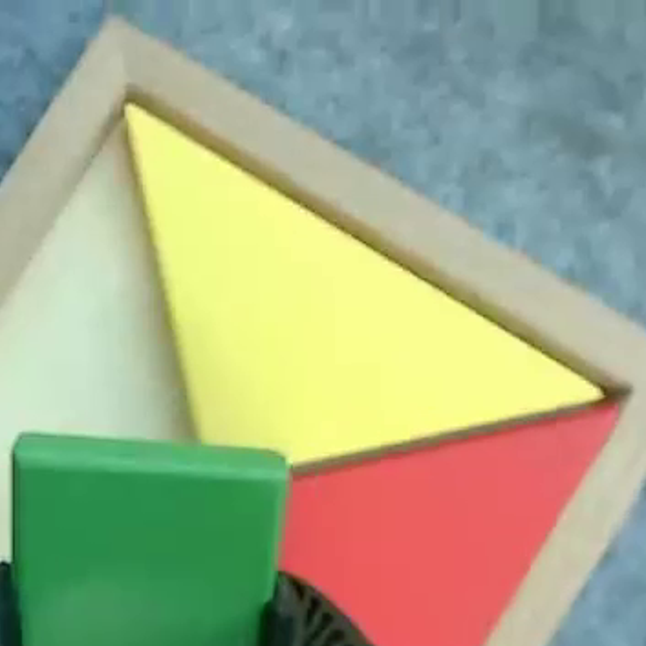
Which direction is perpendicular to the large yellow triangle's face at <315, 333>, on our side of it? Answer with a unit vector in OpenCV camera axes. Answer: x=0.20, y=-0.24, z=-0.95
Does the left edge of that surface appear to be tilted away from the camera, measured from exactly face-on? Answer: no
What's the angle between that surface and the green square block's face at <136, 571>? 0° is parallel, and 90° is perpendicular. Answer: 28 deg
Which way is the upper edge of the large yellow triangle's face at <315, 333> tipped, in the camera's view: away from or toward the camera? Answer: away from the camera
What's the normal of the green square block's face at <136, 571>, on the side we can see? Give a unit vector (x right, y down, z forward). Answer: x=0.14, y=0.24, z=-0.96
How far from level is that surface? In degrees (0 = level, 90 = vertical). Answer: 27 deg
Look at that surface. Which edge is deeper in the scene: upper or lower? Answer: the lower edge
